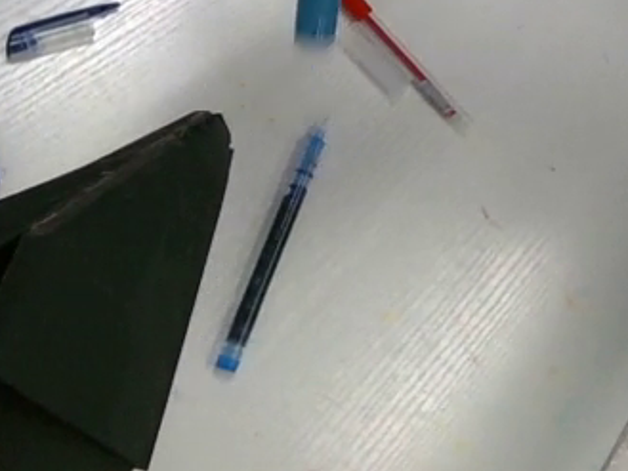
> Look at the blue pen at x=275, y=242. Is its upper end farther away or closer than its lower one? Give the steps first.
Ends: upper x=322, y=125; lower x=223, y=370
Axis, lower to upper (right, down, forward): (0.34, -0.92, 0.20)
Result: farther away
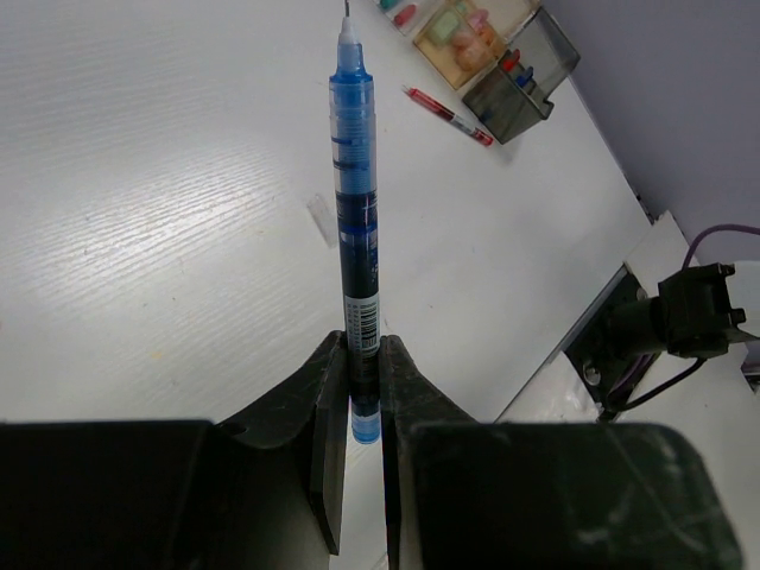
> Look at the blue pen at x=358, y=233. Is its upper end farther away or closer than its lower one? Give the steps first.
Ends: upper x=347, y=0; lower x=368, y=443
Axis, lower to upper (right, down, forward): (-0.02, -0.87, -0.49)
Result: closer
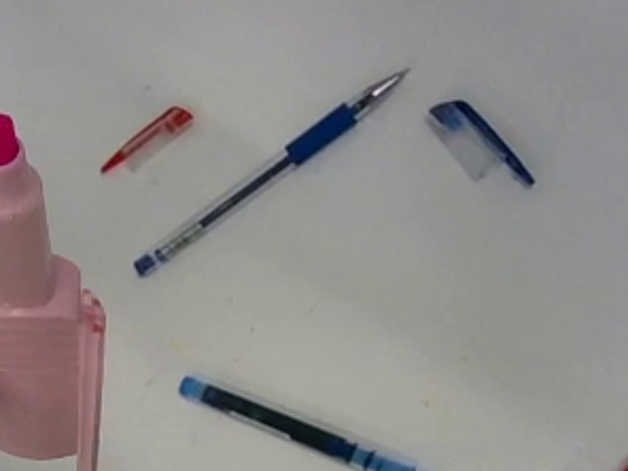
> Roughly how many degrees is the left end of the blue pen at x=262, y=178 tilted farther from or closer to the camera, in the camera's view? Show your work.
Ends: left x=136, y=271; right x=407, y=72
Axis, right to left (right, down, forward): (-0.83, 0.54, 0.11)
Result: 7 degrees farther
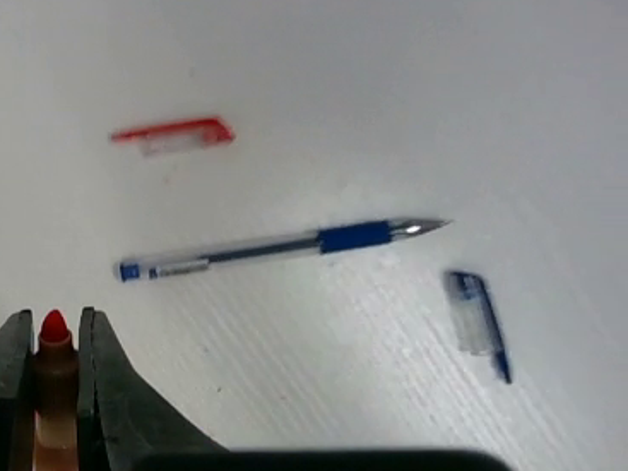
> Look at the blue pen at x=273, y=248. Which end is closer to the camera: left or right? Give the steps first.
Ends: right x=447, y=223; left x=117, y=271
Axis, left to right (right, down, forward): (0.96, -0.15, 0.22)
Result: left
